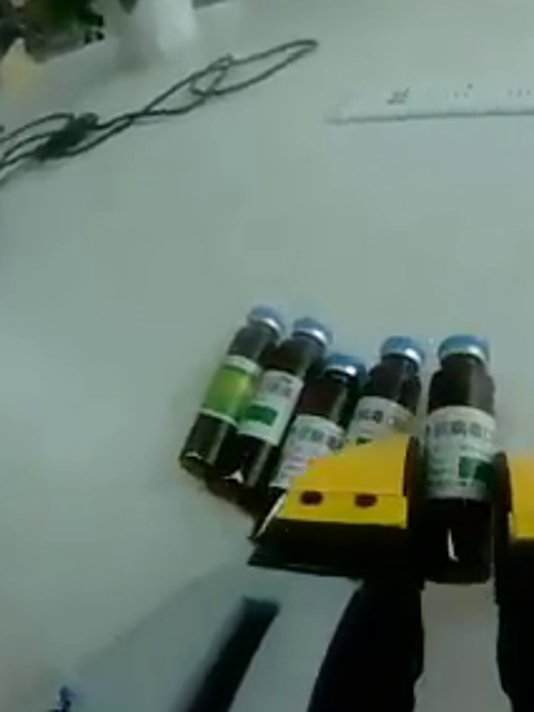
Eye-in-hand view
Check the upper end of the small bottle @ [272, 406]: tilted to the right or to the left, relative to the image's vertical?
Right
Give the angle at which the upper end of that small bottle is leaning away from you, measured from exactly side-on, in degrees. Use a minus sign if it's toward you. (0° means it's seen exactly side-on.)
24
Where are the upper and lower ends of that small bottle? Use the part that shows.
[313, 319] and [233, 494]
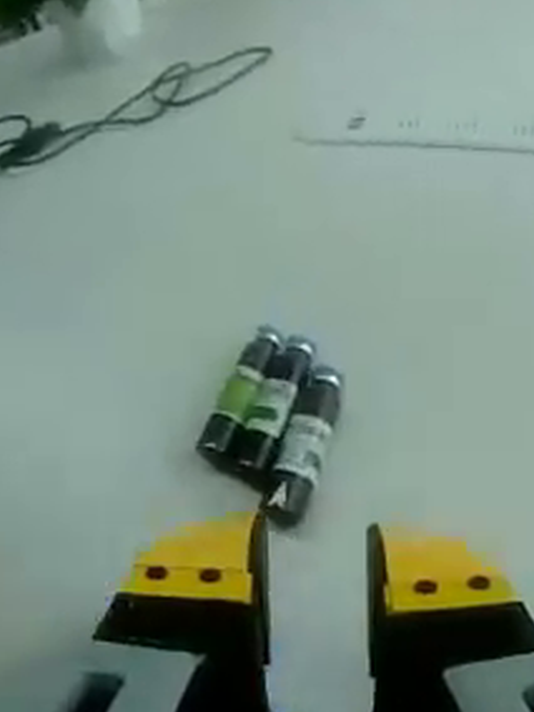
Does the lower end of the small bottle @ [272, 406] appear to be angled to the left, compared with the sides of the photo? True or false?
True
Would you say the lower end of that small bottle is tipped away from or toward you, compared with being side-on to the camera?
Toward
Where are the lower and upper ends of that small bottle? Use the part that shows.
[241, 474] and [302, 337]
